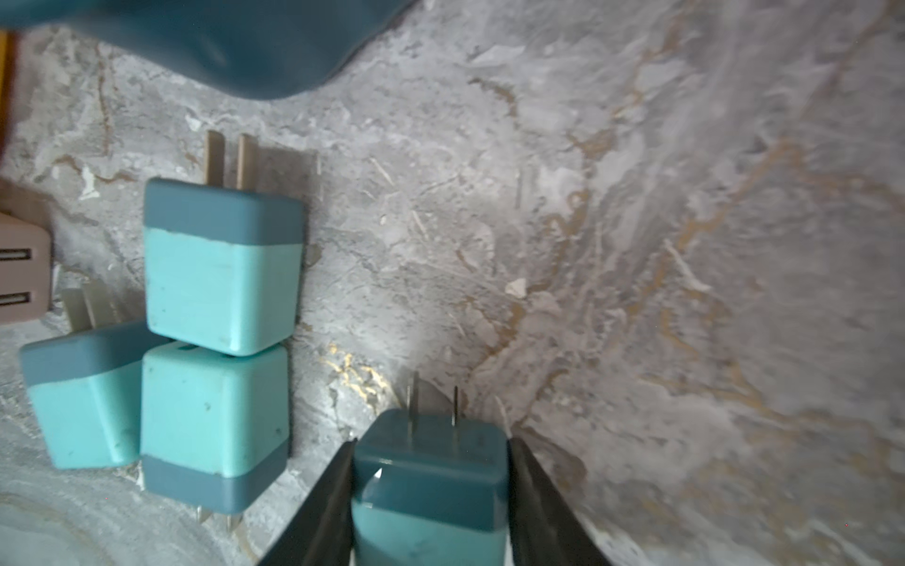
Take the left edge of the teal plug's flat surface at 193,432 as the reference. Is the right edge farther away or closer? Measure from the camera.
Closer.
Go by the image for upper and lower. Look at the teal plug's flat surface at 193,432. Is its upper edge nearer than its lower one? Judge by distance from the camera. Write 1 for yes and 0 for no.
1
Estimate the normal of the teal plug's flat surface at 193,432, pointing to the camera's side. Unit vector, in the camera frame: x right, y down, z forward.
[-0.16, 0.09, -0.98]
